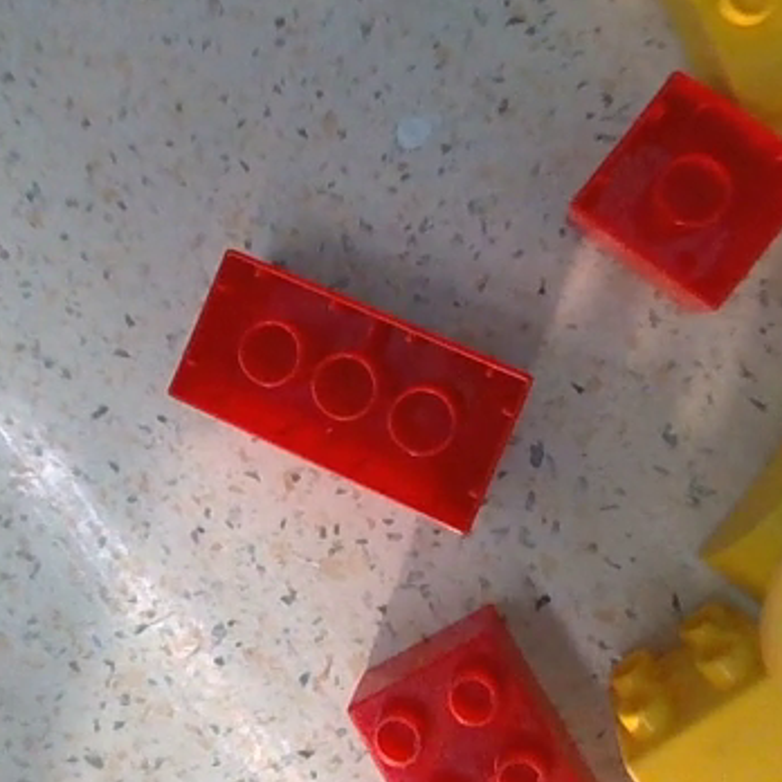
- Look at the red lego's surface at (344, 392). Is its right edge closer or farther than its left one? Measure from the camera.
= closer
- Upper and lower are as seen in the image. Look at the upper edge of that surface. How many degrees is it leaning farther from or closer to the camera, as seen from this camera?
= 0 degrees
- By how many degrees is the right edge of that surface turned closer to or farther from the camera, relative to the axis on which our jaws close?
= closer by 10 degrees
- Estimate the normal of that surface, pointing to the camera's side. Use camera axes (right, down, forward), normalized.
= x=-0.11, y=0.01, z=-0.99
